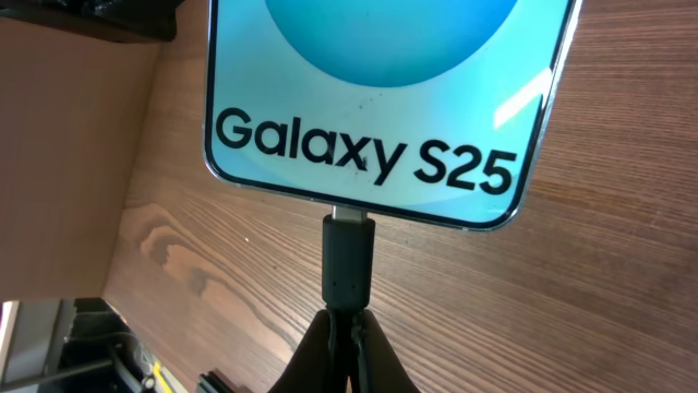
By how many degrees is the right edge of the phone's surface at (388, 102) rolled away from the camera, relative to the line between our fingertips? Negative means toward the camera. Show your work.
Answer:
Normal (right, down, forward): (-0.17, 0.23, -0.96)
Line between the fingertips: (1.00, 0.01, 0.00)
Result: -10
